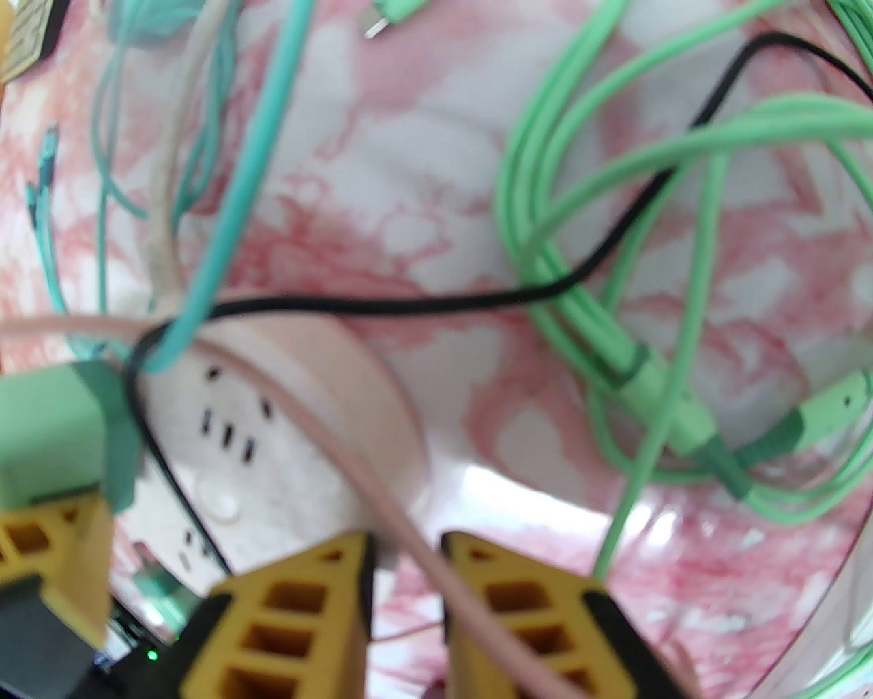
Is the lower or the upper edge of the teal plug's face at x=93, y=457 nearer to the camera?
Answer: upper
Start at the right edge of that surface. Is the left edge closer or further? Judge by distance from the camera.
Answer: closer
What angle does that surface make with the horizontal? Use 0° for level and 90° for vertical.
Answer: 89°
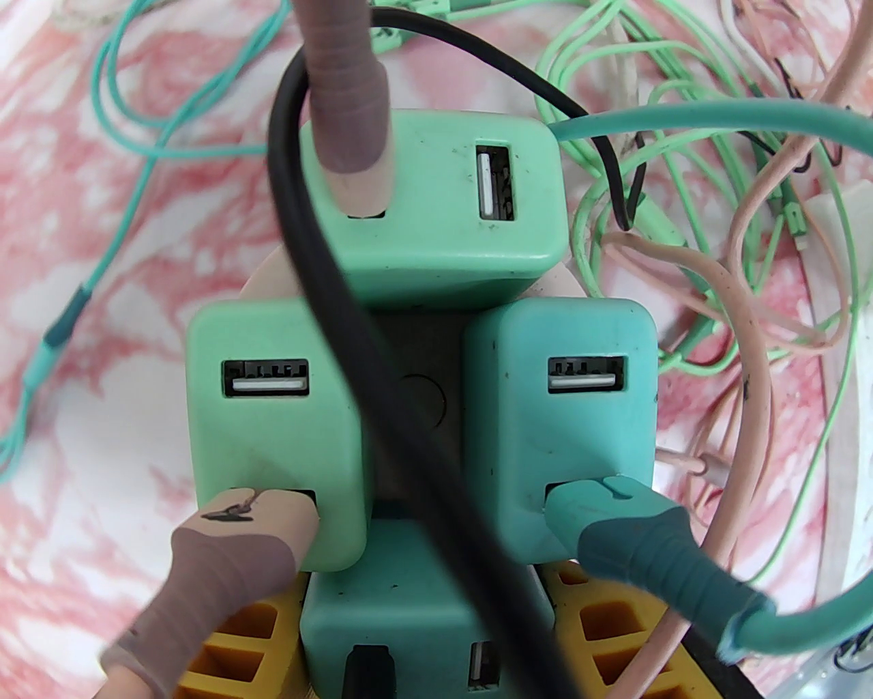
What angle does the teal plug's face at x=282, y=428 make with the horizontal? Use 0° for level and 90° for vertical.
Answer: 5°
